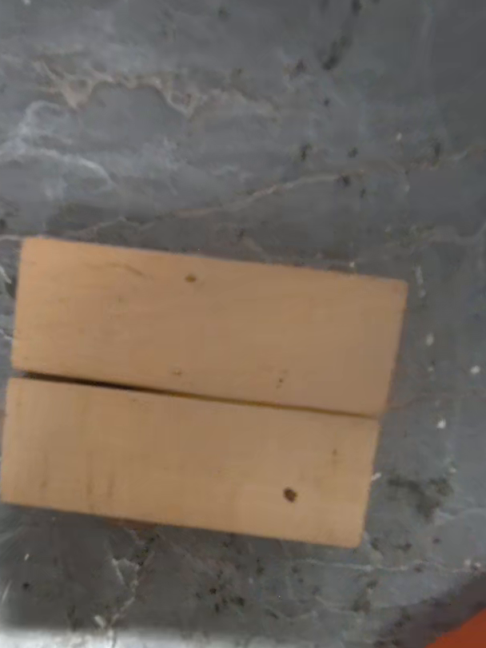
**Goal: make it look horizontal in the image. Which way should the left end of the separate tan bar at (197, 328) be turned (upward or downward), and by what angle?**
turn it 7 deg downward

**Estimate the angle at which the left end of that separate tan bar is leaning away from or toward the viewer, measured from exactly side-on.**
6 deg toward the viewer

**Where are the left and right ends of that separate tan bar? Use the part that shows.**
(16, 305) and (397, 353)

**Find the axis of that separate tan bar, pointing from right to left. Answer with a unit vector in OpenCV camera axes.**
[-0.97, -0.14, -0.18]

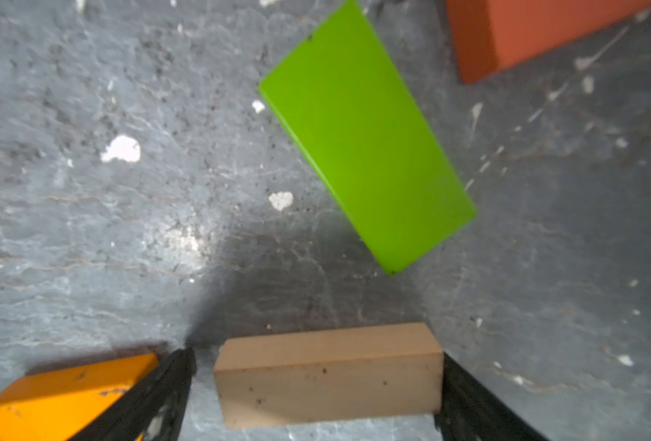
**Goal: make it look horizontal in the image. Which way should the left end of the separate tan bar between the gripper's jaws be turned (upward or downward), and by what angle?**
turn it 5 deg upward

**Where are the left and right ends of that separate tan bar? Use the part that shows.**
(211, 388) and (446, 367)

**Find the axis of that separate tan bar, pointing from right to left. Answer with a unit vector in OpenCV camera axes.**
[-0.99, 0.10, -0.03]

